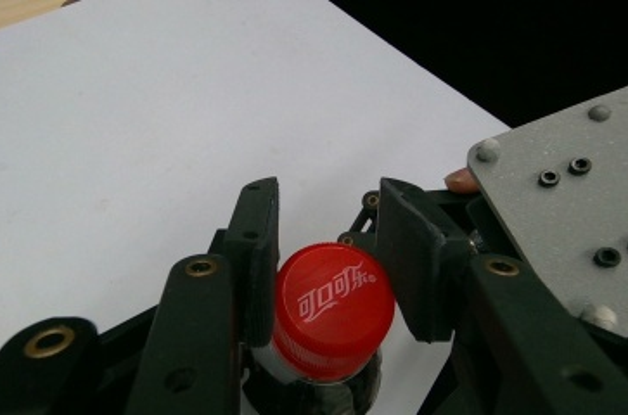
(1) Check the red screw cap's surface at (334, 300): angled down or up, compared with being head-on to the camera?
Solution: up
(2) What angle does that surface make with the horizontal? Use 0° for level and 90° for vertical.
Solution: 8°
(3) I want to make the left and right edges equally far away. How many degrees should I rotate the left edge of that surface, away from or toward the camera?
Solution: turn it away from the camera by 12°
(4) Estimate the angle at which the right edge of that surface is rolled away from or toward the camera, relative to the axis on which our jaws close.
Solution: away by 7°
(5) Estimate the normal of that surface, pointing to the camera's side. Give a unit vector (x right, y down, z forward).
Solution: [0.15, -0.55, -0.82]
